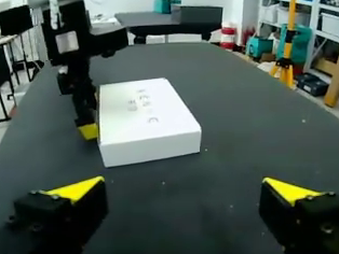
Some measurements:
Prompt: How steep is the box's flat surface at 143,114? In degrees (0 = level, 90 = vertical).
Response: 2 deg.

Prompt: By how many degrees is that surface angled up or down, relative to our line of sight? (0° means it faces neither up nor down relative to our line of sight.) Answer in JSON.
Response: {"direction": "up", "degrees": 57}

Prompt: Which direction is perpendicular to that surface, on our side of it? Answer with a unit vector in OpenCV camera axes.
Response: x=0.01, y=-0.81, z=-0.58

